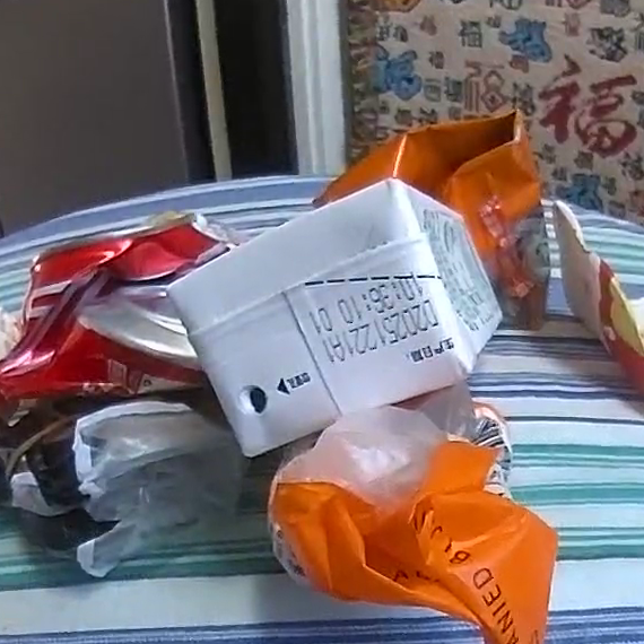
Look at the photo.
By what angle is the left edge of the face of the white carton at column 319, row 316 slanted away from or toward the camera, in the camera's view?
14 deg away from the camera
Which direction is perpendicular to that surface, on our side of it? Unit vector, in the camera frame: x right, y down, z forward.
[-0.24, -0.05, -0.97]
